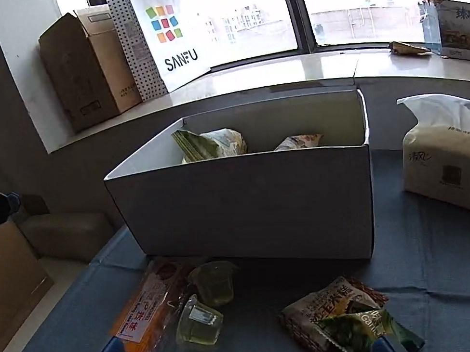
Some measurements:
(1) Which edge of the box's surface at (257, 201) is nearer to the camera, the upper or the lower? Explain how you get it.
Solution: Normal (right, down, forward): [-0.33, 0.48, -0.81]
Result: the upper edge
